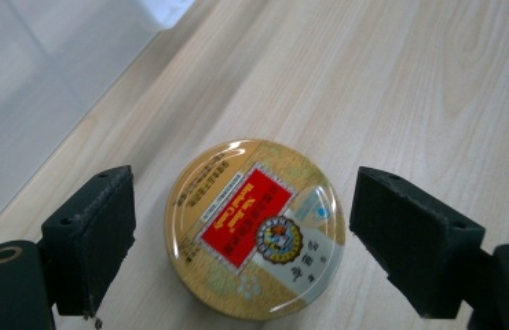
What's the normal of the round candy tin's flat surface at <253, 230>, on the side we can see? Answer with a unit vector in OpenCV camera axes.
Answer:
(0.12, -0.36, -0.92)
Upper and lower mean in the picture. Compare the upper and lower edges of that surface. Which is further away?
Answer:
The upper edge
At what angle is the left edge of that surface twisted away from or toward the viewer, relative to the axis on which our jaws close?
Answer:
0°
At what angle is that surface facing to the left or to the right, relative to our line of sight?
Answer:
To the right by 7°
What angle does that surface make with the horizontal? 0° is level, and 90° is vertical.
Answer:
1°
